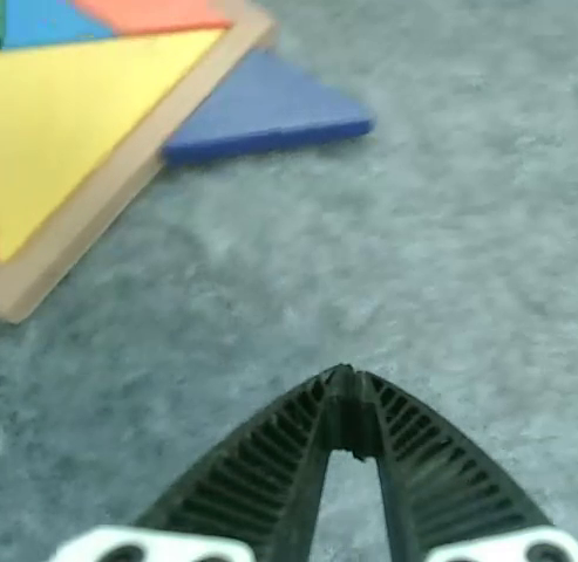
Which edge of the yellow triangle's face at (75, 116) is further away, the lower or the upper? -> Upper.
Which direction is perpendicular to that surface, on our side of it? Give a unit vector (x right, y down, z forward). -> x=-0.02, y=-0.28, z=-0.96
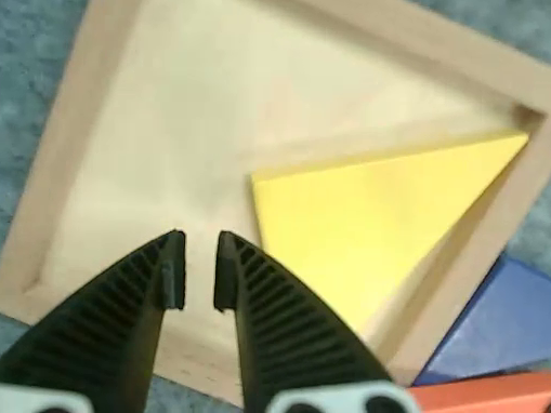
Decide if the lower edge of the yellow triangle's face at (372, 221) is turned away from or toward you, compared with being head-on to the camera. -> Away.
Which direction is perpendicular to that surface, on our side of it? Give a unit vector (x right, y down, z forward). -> x=0.07, y=0.38, z=-0.92
